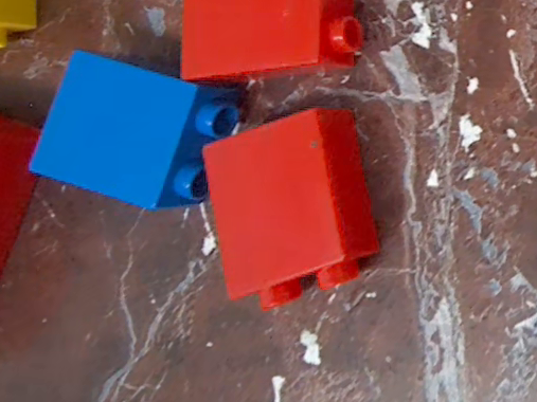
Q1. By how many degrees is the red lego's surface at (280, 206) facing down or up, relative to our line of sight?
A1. Down by 4 degrees.

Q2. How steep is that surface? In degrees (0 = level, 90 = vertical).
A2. 1 degree.

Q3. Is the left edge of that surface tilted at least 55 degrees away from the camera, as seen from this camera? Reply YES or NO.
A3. NO

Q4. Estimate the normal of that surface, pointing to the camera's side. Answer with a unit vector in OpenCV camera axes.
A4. (-0.60, 0.04, -0.79)

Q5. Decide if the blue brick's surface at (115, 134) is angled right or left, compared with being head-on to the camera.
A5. Left.

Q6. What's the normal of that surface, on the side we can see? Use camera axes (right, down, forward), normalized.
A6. (-0.61, 0.03, -0.79)

